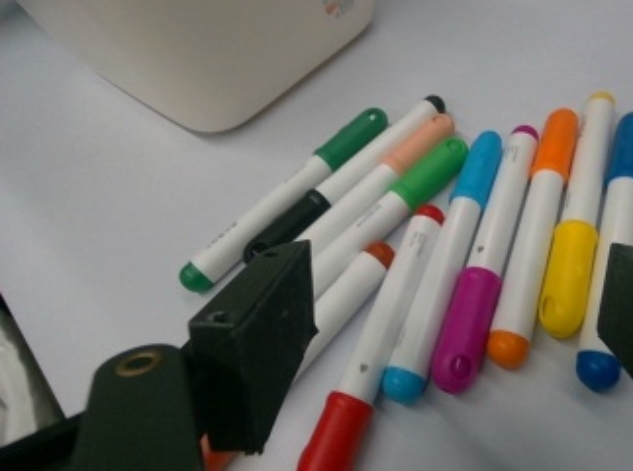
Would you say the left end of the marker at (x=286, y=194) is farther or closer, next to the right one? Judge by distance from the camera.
closer
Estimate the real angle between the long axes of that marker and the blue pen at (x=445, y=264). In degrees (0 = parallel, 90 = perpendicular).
22°
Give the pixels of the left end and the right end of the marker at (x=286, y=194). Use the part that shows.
(x=183, y=285) and (x=382, y=111)
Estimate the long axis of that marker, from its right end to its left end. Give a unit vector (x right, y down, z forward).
(-0.71, 0.68, -0.17)
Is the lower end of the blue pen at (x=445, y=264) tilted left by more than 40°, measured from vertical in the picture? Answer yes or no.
no
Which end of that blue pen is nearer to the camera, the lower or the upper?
lower
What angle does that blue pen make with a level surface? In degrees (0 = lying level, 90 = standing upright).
0°
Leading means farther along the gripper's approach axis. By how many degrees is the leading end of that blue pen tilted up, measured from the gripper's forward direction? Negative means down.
40
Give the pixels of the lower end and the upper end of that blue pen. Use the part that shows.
(x=396, y=400) and (x=493, y=131)
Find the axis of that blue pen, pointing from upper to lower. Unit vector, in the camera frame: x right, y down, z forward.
(-0.44, 0.80, -0.41)
